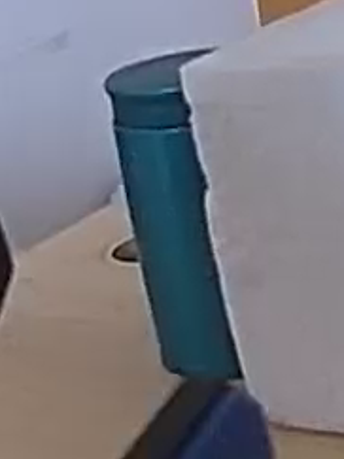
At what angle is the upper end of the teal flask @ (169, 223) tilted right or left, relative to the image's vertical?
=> Left by 11°
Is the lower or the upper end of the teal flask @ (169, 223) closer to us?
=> The upper end
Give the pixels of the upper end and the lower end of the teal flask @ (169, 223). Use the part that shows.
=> (141, 58) and (205, 386)
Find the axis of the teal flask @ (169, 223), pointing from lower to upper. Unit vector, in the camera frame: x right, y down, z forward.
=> [-0.18, -0.94, -0.30]
